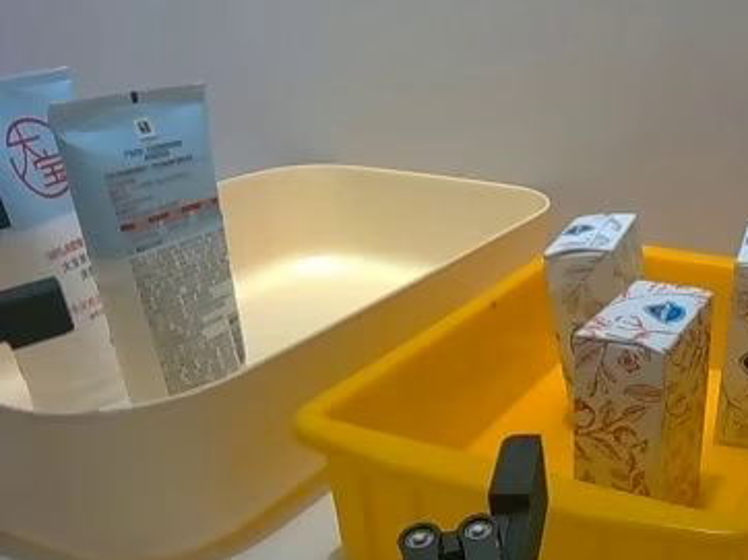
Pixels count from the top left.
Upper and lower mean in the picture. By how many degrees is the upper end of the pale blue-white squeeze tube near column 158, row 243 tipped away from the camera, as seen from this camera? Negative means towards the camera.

-19

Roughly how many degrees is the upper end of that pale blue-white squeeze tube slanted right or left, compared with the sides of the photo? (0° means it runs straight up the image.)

15° left

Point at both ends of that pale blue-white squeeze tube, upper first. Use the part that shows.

column 117, row 90 and column 197, row 388

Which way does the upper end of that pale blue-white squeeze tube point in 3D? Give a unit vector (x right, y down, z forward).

[-0.13, -0.91, -0.39]

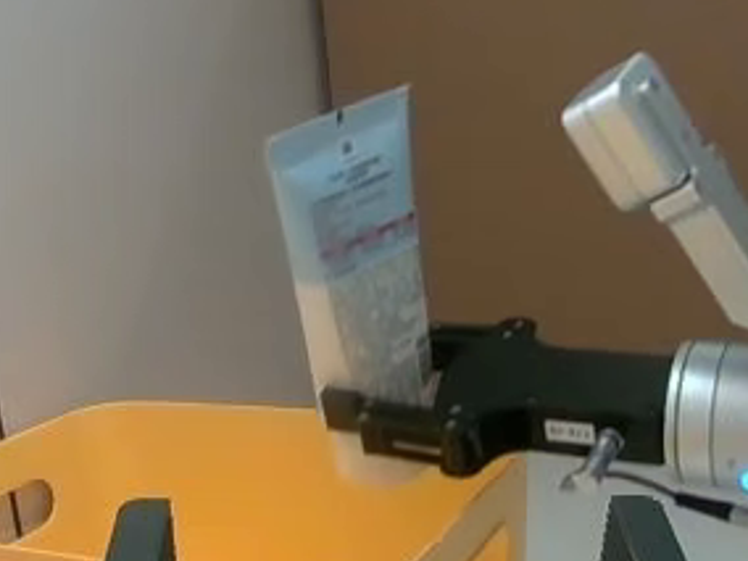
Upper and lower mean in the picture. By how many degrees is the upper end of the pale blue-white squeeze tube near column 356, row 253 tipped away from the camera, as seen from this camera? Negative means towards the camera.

-16

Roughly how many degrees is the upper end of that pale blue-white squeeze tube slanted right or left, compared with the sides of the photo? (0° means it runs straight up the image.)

7° left

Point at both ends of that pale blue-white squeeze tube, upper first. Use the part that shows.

column 337, row 95 and column 374, row 409

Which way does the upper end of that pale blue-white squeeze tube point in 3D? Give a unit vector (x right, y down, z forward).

[-0.11, -0.95, -0.30]

